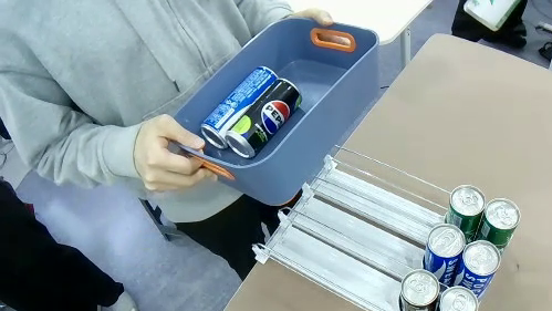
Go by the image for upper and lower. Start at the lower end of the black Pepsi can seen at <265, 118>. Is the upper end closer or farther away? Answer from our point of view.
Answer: Farther away.
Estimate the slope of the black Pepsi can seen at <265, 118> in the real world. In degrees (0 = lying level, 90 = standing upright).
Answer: 1°.
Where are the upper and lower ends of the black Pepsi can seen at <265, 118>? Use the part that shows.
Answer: <296, 87> and <234, 151>
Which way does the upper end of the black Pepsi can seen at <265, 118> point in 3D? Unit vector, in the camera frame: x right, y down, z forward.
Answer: x=0.61, y=-0.70, z=0.37
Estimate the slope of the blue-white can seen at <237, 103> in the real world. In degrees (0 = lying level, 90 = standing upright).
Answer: 4°.
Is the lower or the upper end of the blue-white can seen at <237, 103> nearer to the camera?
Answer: Lower.
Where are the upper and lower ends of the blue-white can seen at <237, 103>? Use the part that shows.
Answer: <270, 69> and <204, 138>
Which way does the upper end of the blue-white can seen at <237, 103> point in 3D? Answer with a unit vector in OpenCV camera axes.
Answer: x=0.61, y=-0.73, z=0.32
